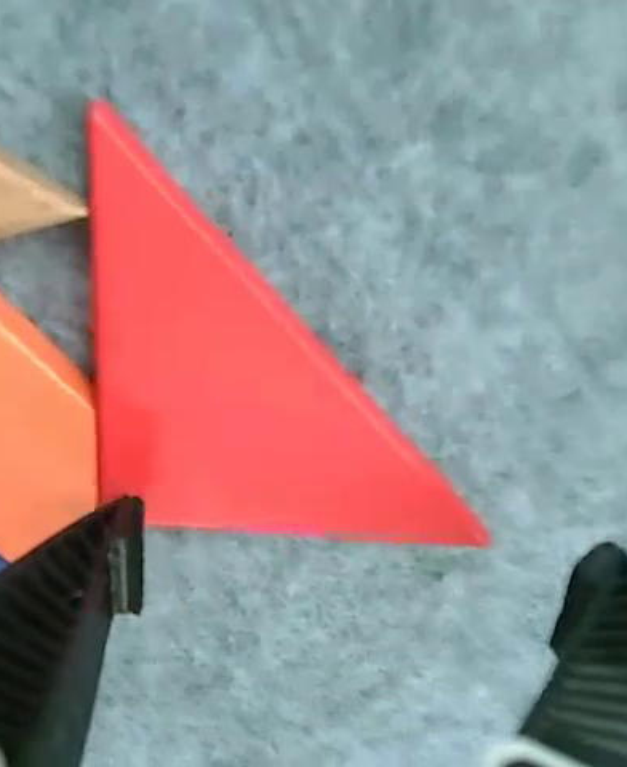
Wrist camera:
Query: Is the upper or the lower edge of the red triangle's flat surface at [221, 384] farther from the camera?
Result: Lower
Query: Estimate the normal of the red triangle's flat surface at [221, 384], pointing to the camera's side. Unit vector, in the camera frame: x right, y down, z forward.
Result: (0.10, 0.43, -0.90)
